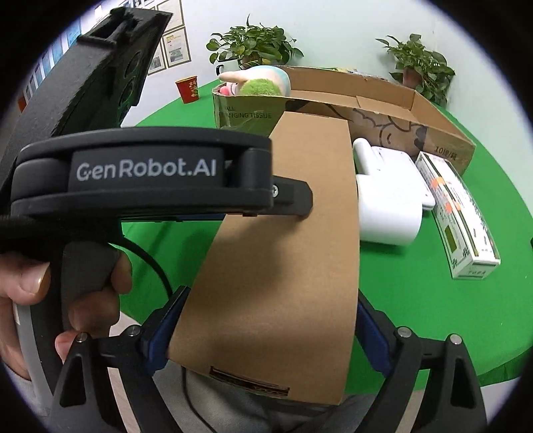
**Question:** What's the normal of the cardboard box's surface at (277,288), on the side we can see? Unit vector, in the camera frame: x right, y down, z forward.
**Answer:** (-0.05, -0.66, -0.75)

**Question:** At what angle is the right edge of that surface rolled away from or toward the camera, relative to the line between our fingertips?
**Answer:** Toward by 3°.

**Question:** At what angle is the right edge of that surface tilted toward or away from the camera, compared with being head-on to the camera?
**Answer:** 0°.

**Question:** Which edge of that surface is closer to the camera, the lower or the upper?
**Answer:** Lower.

